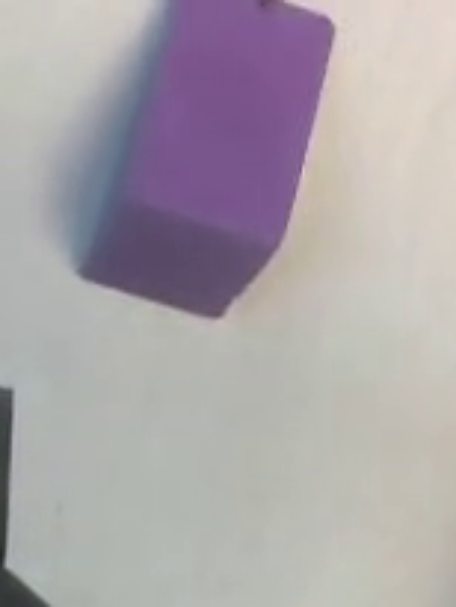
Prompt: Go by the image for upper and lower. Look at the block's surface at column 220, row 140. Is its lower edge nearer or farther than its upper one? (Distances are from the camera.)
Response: nearer

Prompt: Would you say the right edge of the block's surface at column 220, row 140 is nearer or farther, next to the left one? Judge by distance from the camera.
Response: farther

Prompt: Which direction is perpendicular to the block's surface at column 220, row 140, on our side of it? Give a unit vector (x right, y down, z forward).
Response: (0.23, -0.31, -0.92)

